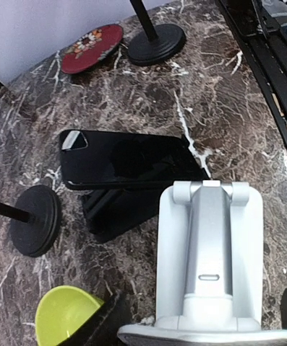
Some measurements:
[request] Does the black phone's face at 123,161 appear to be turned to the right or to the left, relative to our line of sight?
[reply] To the right
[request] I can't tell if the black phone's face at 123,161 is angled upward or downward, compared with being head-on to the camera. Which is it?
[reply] Upward
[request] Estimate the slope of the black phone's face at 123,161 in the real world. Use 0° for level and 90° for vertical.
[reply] 49 degrees
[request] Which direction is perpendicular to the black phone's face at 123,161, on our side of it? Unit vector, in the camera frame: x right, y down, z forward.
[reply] [0.35, -0.65, -0.67]
